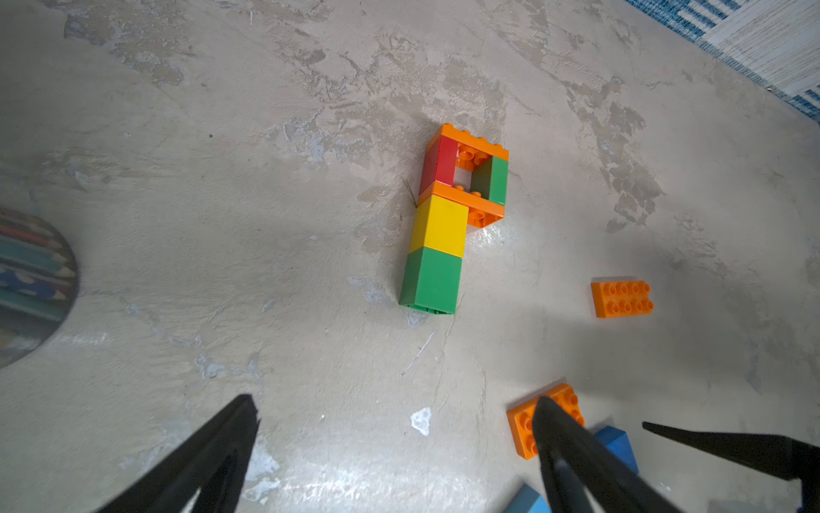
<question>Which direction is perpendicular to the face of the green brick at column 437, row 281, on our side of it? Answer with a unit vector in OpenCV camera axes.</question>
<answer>(0.30, -0.17, -0.94)</answer>
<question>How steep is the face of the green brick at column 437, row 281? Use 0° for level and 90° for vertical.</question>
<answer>3 deg</answer>
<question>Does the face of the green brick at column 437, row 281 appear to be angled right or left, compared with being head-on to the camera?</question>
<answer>right</answer>
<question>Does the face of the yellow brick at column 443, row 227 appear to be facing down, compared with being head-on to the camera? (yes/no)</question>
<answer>no</answer>
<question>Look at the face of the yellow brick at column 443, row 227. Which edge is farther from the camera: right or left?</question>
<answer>right</answer>
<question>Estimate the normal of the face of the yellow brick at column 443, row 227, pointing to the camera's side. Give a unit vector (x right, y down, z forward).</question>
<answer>(0.31, -0.20, -0.93)</answer>
